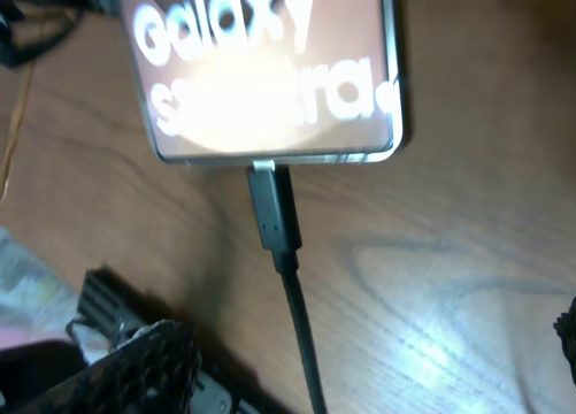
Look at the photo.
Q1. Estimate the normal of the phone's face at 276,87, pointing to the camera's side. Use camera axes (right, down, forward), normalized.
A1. x=-0.56, y=0.30, z=-0.77

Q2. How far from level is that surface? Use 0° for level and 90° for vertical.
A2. 21°.

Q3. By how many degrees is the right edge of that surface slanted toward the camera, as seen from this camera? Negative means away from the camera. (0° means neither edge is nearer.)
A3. 36

